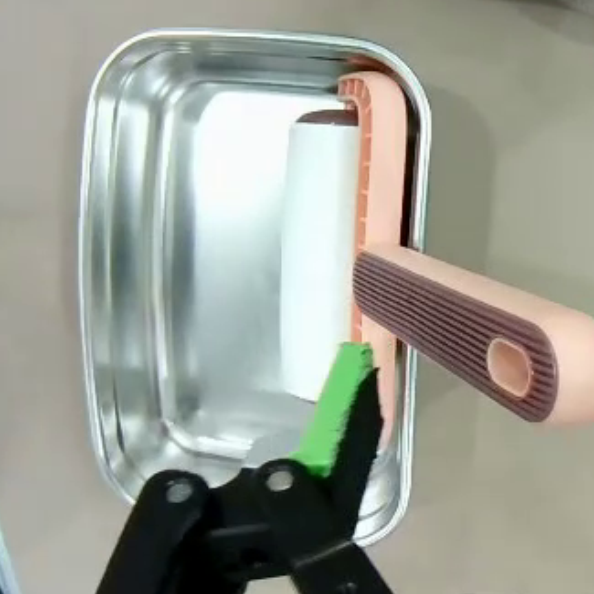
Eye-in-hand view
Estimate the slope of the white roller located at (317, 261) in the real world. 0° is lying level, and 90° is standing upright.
1 degree
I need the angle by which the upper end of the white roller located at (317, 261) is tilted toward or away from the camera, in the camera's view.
10 degrees toward the camera
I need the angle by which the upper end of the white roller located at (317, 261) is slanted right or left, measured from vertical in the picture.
4 degrees right
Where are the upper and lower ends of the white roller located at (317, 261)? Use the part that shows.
(330, 124) and (310, 399)
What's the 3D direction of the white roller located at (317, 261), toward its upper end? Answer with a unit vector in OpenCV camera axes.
(0.06, -0.97, -0.22)
